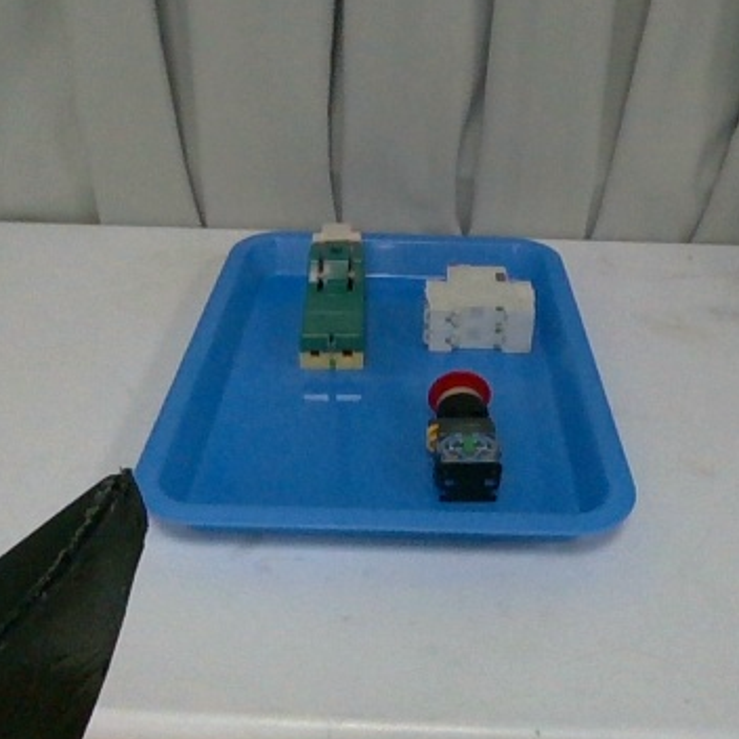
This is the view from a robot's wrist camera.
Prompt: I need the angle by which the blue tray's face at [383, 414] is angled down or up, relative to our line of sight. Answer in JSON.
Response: {"direction": "up", "degrees": 51}

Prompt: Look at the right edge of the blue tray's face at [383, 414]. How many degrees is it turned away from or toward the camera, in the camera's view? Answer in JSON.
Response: {"direction": "none", "degrees": 0}

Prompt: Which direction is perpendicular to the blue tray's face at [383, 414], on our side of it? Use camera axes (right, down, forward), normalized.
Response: [-0.01, -0.81, -0.59]

